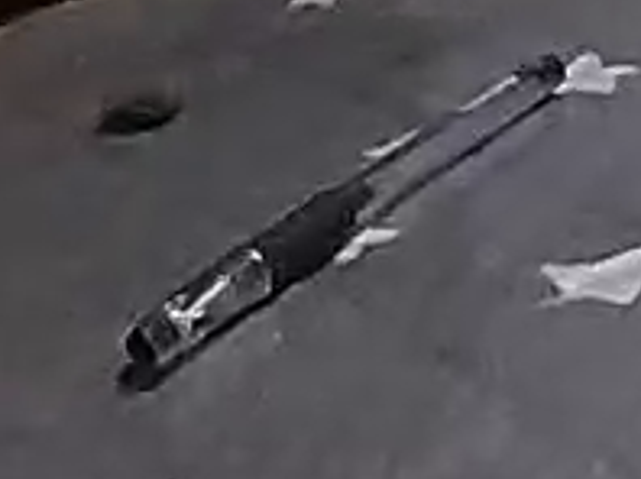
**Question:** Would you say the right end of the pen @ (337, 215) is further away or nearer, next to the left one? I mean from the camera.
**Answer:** Further away.

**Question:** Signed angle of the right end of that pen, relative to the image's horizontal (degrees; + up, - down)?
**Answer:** 35

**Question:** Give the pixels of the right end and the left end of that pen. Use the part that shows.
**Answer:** (563, 65) and (116, 373)

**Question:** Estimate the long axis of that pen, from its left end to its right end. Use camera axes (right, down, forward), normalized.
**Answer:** x=0.57, y=-0.37, z=0.73

